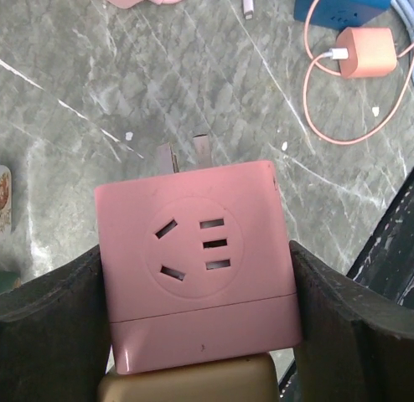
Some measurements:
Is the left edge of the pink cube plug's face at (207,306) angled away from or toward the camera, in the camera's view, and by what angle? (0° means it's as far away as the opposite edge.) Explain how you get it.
Normal (right, down, forward): [0.02, -0.13, -0.99]
Result: toward by 1°
